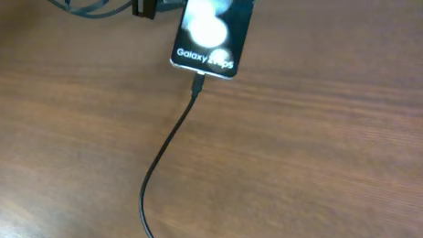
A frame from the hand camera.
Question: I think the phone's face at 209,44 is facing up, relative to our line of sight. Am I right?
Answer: yes

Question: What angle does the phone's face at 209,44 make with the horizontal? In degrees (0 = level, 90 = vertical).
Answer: 32 degrees

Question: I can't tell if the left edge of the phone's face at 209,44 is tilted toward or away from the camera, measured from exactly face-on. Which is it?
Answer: toward

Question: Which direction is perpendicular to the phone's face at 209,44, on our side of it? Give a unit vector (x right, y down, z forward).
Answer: (0.19, -0.16, -0.97)

